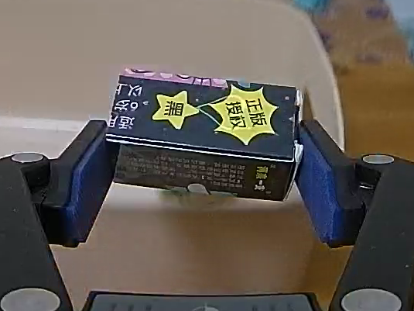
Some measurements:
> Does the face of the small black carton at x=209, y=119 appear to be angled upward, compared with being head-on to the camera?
yes
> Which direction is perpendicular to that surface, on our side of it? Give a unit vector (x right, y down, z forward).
(0.03, -0.52, -0.85)
